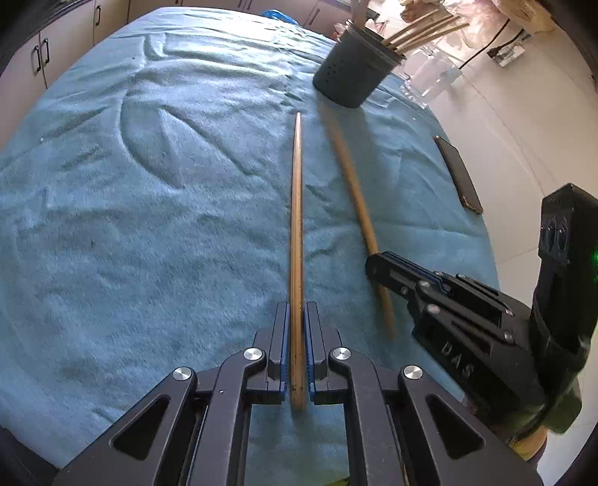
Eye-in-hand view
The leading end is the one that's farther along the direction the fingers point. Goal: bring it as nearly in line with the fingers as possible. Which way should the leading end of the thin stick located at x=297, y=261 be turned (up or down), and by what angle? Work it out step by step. Ends: upper x=296, y=112; lower x=297, y=410
Axis, lower to upper (right, down, forward): x=0.00, y=-0.91, z=0.41
Fingers: x=-0.02, y=-0.24, z=0.97
Result: turn it 52° down
